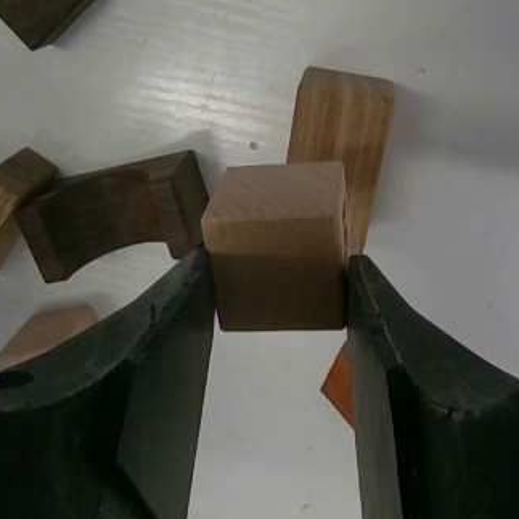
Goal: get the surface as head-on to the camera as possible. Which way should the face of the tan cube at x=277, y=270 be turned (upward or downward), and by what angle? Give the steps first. Normal (right, down, forward): (-0.16, 0.56, -0.82)
Result: Turn it 35° up.
